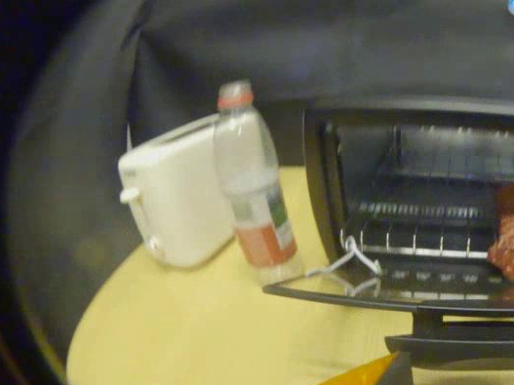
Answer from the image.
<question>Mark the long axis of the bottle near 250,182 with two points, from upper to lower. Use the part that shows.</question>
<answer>235,81 and 284,280</answer>
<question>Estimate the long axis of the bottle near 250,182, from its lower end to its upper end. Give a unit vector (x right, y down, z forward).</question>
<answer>(-0.26, -0.94, -0.24)</answer>
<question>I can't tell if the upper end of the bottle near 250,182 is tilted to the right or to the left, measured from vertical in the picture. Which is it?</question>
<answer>left</answer>
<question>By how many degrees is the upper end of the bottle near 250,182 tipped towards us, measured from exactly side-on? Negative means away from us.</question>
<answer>13</answer>
